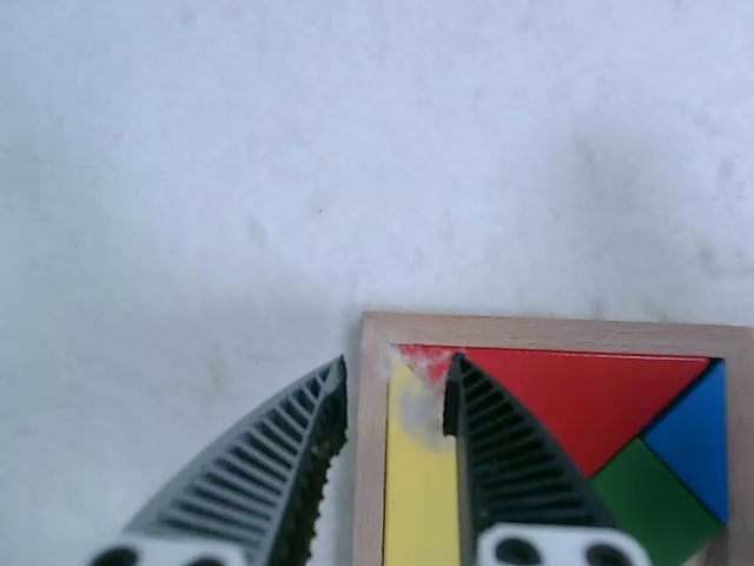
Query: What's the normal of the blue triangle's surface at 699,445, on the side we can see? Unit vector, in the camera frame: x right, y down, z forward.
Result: (0.00, -0.11, -0.99)
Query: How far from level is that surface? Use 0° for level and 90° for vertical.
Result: 2 deg
